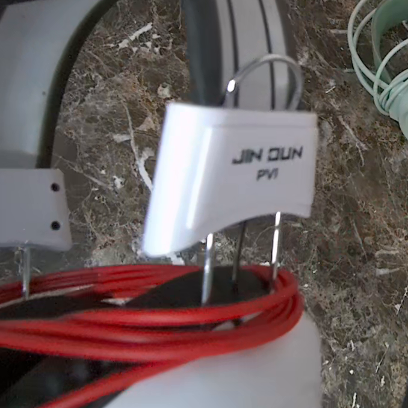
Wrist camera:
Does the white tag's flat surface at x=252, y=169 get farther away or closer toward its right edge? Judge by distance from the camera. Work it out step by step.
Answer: Normal (right, down, forward): x=0.54, y=0.23, z=-0.81
Result: farther away
